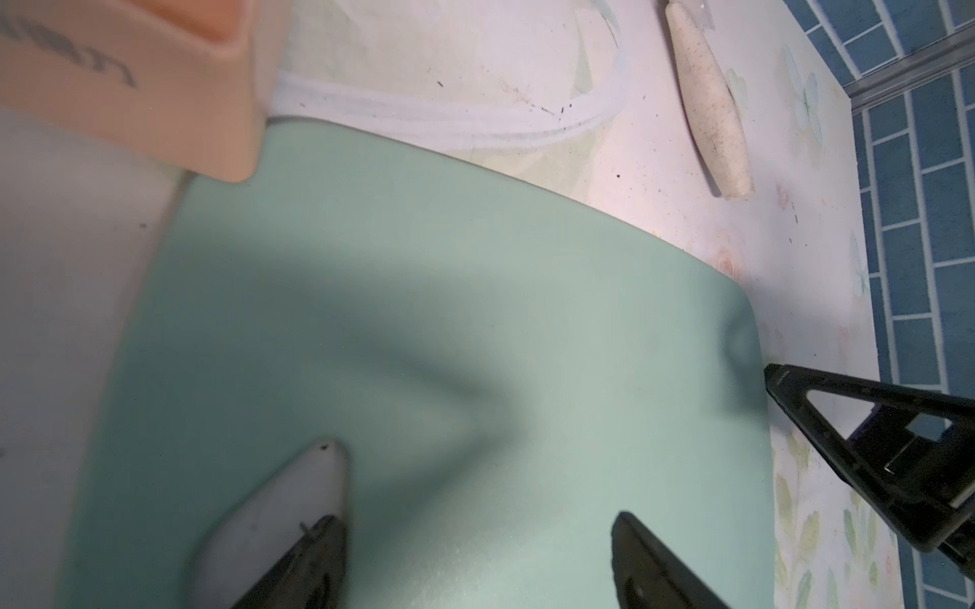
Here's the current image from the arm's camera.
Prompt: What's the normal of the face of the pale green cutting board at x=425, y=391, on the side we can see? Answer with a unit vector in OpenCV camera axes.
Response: x=0.54, y=-0.12, z=-0.83

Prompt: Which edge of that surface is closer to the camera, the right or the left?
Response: left

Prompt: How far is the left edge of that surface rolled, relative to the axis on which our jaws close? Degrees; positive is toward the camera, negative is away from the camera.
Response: 32

